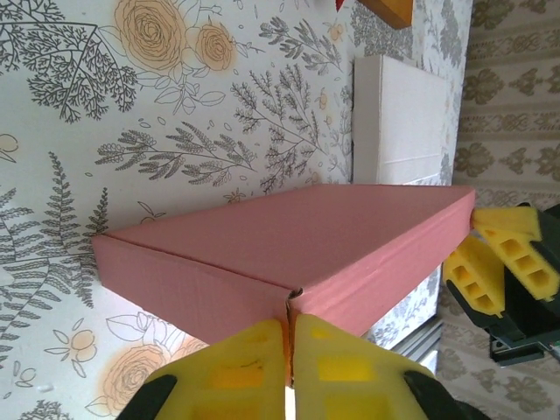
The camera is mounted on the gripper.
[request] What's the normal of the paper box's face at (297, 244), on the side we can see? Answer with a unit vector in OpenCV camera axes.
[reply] x=-0.05, y=-0.98, z=-0.20
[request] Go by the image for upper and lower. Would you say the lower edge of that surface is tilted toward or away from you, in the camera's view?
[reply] toward
